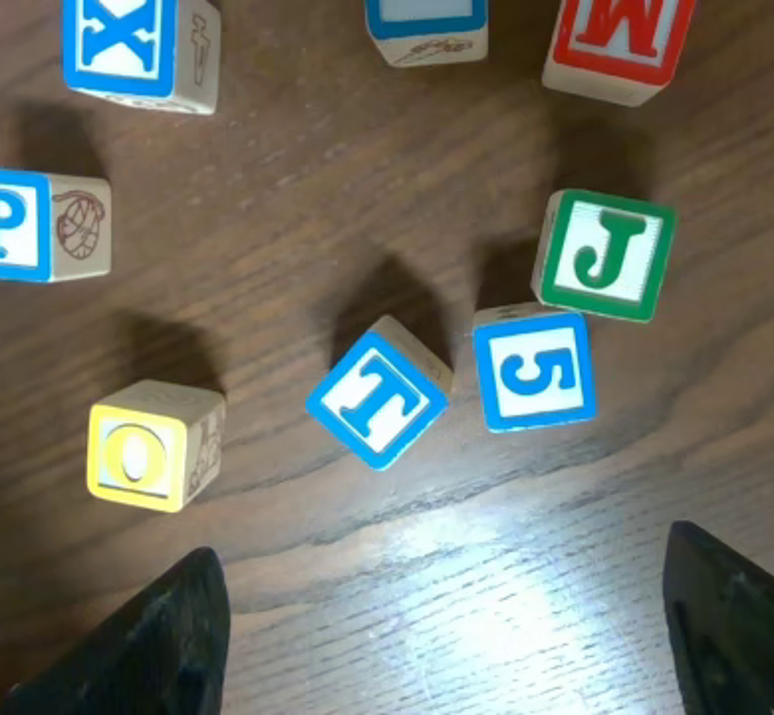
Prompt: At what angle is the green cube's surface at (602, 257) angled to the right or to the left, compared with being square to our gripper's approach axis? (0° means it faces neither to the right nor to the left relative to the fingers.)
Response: 6° left

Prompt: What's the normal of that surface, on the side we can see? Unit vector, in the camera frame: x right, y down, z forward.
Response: x=-0.17, y=0.19, z=-0.97

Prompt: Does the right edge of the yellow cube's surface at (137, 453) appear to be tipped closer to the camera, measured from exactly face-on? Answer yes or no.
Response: yes

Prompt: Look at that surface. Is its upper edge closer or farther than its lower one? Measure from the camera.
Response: closer

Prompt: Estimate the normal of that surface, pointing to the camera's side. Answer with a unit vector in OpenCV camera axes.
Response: x=-0.16, y=0.22, z=-0.96

